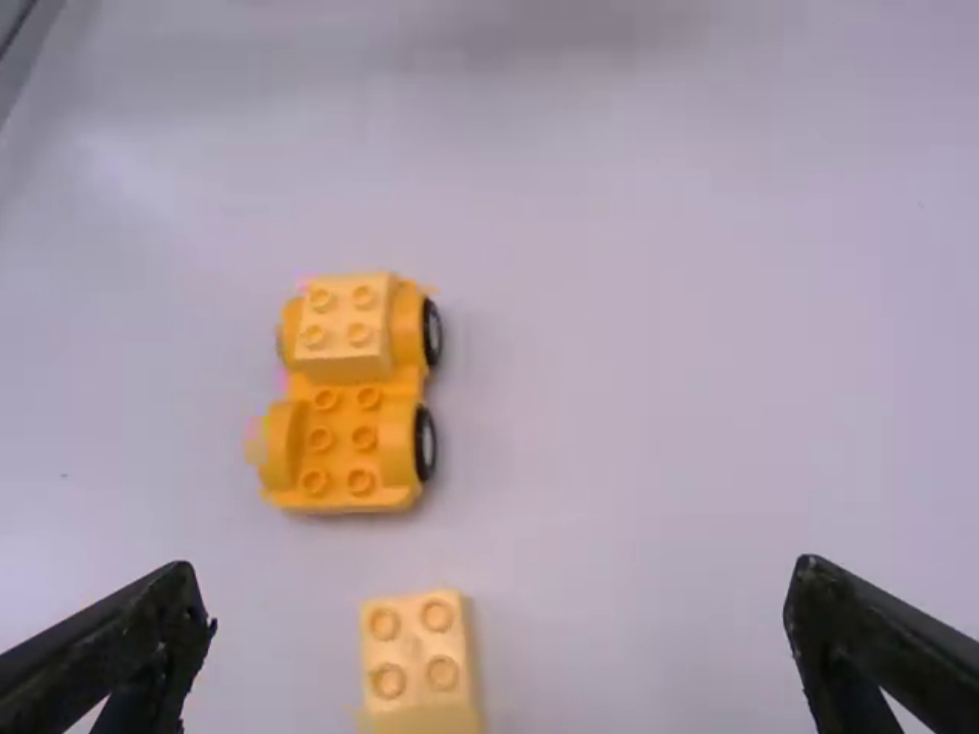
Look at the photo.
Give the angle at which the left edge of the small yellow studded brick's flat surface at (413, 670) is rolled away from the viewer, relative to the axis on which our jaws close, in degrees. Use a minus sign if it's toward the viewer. 1
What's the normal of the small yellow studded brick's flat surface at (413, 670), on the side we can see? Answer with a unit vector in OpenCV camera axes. (-0.03, -0.52, -0.86)
